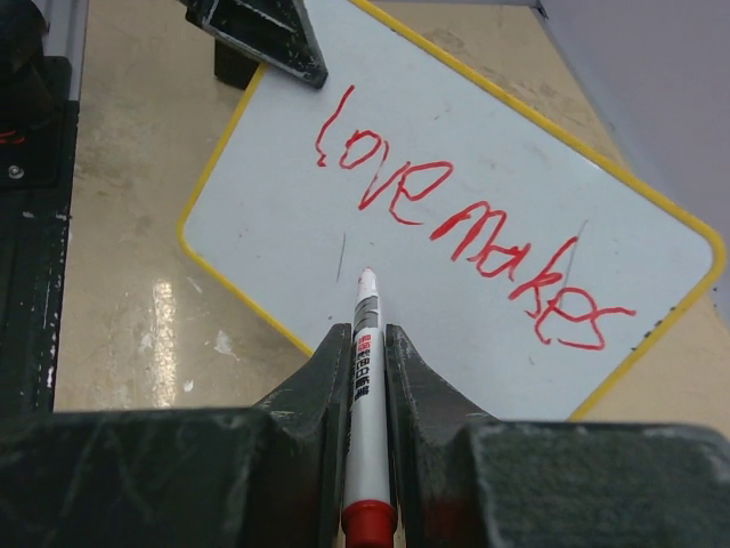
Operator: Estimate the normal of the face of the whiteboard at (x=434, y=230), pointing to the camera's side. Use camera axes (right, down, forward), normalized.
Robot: [-0.27, 0.07, -0.96]
